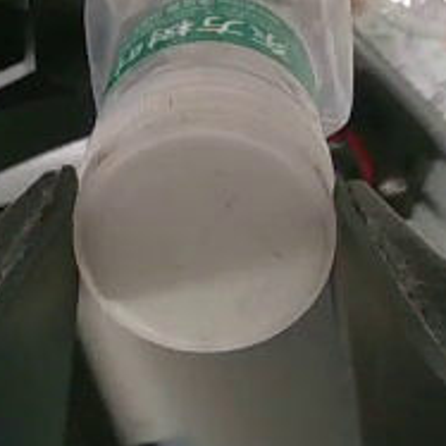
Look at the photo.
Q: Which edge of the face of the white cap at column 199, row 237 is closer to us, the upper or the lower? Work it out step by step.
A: Normal (right, down, forward): [0.03, 0.52, -0.85]
Result: Upper
